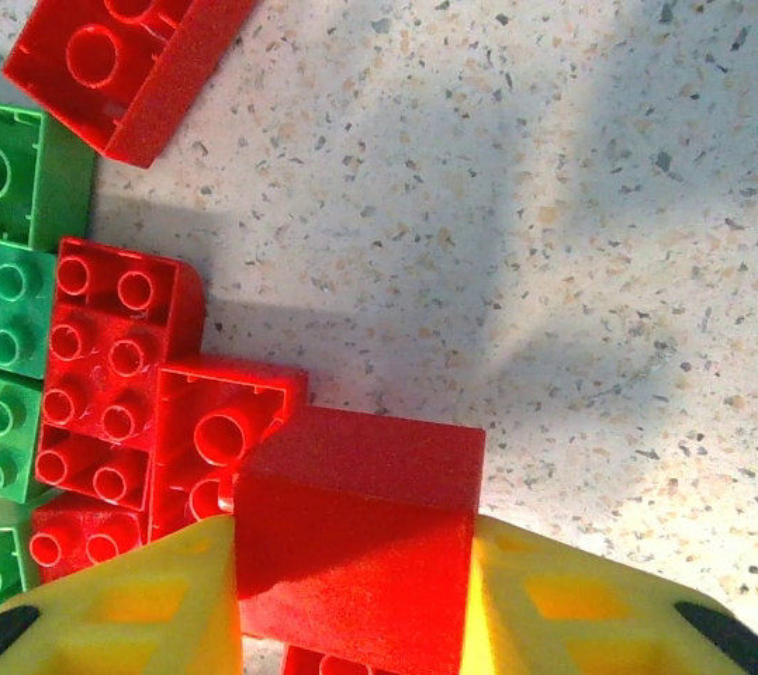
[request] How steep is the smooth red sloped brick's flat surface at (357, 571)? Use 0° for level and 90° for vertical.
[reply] 5 deg
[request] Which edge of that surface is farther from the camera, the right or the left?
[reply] Left
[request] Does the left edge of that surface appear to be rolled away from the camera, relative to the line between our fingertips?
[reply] Yes
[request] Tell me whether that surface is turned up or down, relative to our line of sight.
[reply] Down
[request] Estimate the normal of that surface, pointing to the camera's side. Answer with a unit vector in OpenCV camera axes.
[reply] [-0.16, 0.19, -0.97]
